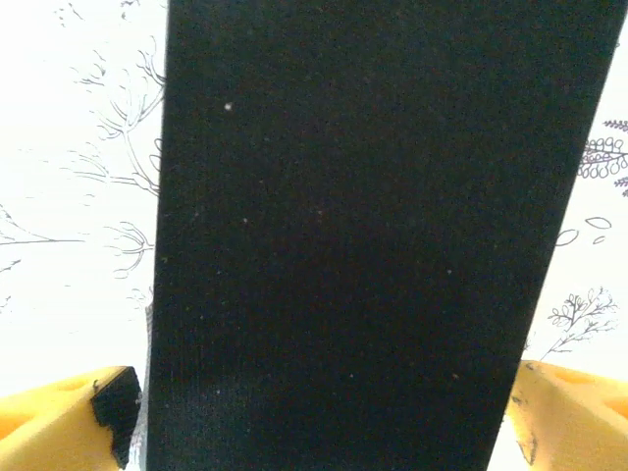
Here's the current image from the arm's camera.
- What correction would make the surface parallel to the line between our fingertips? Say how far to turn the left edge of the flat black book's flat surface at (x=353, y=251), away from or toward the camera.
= turn it 1° toward the camera
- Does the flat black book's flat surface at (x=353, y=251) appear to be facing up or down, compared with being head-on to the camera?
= down
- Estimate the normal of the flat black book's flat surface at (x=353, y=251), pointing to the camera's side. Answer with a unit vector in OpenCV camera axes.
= (-0.02, 0.27, -0.96)
